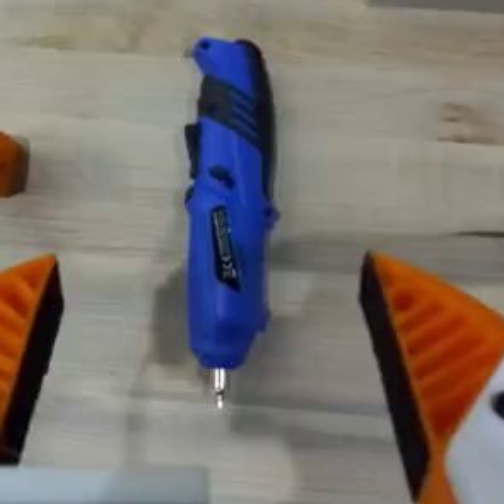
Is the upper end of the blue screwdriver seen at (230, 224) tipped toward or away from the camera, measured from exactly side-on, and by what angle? away from the camera by 9 degrees
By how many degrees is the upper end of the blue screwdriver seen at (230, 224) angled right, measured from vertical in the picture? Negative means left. 3
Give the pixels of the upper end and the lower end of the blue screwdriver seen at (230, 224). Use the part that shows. (239, 39) and (221, 407)
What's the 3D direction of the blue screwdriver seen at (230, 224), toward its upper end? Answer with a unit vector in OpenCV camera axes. x=0.04, y=-0.99, z=0.10
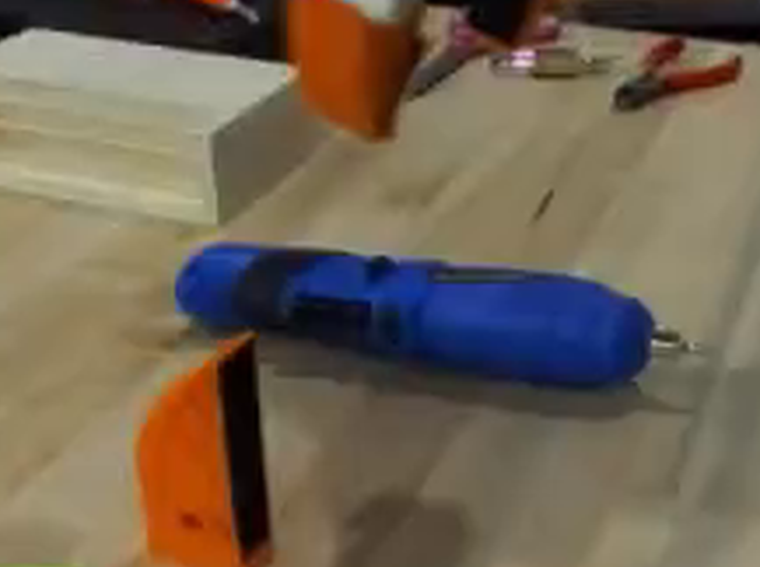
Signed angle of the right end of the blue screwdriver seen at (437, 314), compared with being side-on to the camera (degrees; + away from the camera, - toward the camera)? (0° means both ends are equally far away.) -19
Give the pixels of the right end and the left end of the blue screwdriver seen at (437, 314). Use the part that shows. (691, 350) and (177, 277)
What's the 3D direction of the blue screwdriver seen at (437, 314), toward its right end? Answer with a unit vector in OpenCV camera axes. x=0.92, y=0.12, z=-0.36
